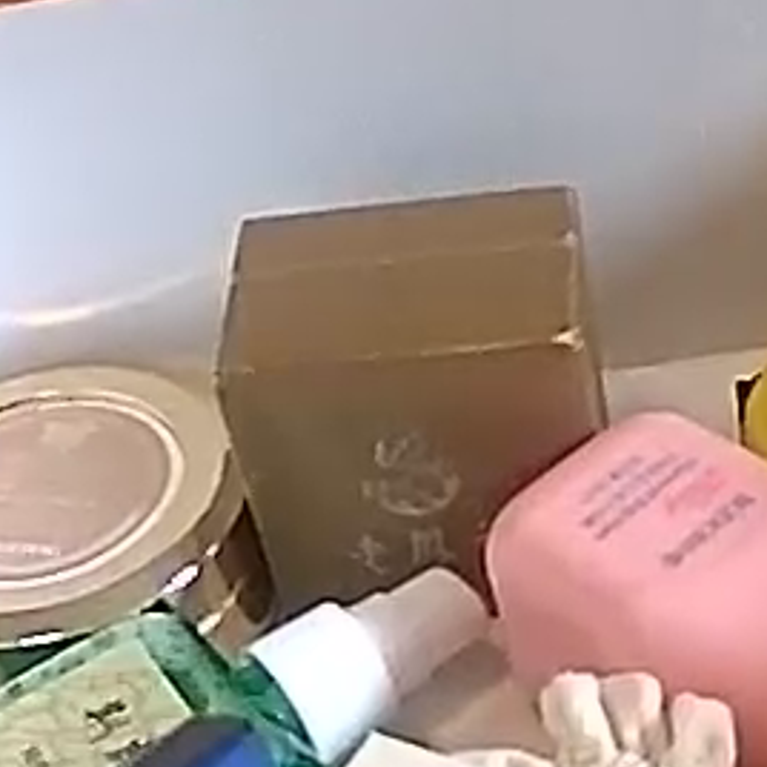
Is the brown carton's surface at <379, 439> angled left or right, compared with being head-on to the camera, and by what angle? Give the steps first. Normal (right, down, forward): x=-0.11, y=0.54, z=-0.83
Result: left by 8°
